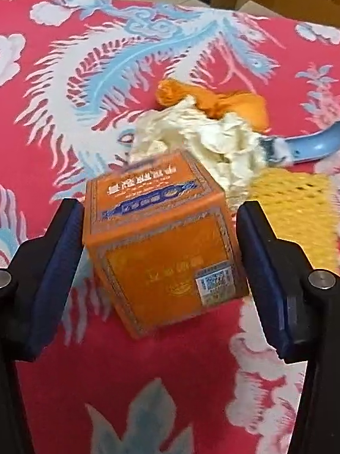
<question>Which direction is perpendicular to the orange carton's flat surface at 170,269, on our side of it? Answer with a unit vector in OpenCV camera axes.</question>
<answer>(0.16, 0.37, -0.91)</answer>
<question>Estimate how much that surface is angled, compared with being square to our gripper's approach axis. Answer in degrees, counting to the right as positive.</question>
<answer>8</answer>
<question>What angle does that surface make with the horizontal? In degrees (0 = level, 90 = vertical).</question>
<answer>48°</answer>
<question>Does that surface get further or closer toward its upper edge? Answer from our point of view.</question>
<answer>closer</answer>
